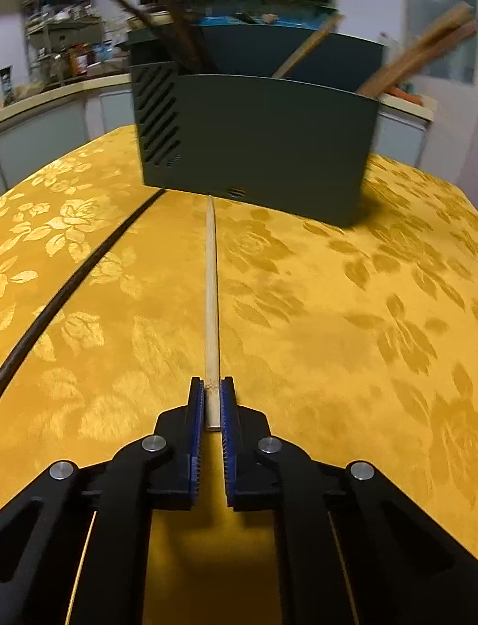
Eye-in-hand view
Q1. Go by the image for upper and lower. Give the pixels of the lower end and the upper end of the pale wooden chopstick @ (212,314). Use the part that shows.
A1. (213,431) and (210,196)

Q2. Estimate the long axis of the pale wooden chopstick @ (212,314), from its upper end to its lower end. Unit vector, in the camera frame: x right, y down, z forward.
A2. x=0.07, y=0.75, z=-0.66

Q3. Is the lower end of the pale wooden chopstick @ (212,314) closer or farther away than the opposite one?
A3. Closer

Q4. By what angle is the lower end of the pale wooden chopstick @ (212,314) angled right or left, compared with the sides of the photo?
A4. 1 degree right

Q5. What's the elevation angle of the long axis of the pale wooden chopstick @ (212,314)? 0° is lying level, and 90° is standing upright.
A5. 0 degrees

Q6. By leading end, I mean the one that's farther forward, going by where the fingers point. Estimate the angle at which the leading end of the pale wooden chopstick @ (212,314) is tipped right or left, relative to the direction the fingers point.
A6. 1 degree left

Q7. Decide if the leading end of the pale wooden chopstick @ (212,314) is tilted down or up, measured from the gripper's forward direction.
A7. Up

